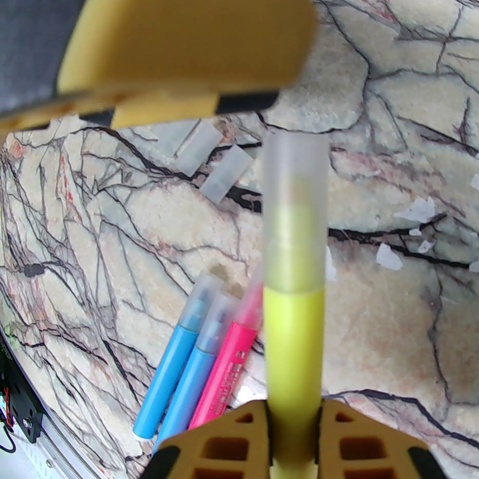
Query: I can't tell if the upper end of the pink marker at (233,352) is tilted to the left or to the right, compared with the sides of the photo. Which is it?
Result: to the right
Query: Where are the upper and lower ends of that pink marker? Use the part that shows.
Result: (267,267) and (201,434)
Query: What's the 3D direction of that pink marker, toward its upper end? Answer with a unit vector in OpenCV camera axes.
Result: (0.38, -0.92, 0.04)
